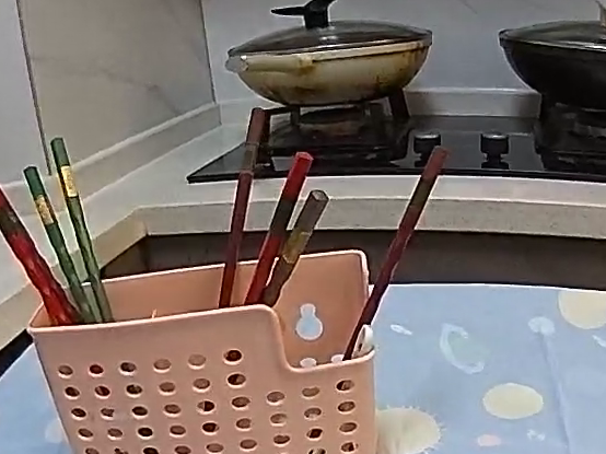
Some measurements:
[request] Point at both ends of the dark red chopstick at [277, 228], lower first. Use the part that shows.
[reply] [250, 305] and [305, 151]
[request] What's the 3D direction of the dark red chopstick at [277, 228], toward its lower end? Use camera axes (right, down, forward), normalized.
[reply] x=-0.32, y=0.88, z=0.35
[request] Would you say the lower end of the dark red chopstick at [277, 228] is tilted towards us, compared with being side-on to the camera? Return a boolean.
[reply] false
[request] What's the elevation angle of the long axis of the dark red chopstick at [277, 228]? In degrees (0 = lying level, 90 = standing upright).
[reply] 65°
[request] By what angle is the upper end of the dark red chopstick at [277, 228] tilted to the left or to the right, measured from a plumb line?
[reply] 24° right
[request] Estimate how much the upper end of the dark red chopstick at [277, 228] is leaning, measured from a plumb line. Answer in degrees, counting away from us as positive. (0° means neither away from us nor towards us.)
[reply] -6
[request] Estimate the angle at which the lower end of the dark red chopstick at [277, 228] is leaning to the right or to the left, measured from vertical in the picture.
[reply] 20° left
